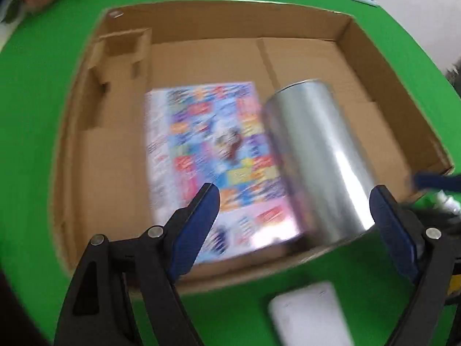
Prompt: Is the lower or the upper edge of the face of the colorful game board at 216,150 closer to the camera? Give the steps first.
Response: Normal (right, down, forward): x=0.08, y=-0.37, z=-0.92
Result: lower

